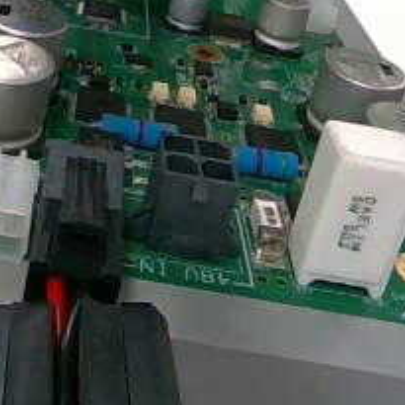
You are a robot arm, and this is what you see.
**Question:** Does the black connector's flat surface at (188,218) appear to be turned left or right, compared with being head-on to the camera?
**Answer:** right

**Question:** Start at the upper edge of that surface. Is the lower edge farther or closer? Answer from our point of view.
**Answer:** farther

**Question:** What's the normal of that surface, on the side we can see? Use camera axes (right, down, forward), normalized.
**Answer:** (0.13, 0.59, -0.80)

